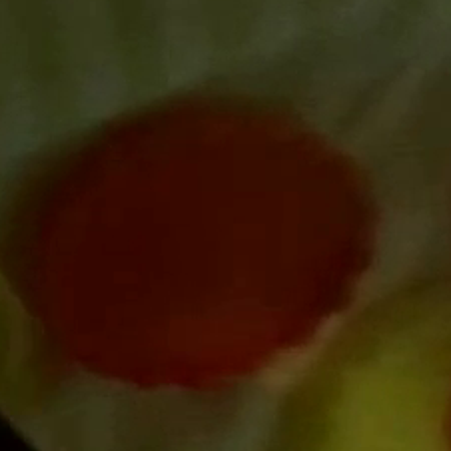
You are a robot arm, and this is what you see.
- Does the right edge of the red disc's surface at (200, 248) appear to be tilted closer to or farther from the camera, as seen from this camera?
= Farther from the camera.
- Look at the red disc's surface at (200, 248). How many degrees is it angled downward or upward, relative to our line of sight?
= Downward by 21 deg.
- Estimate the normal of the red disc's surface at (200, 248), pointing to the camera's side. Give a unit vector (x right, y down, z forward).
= [0.43, 0.31, -0.85]
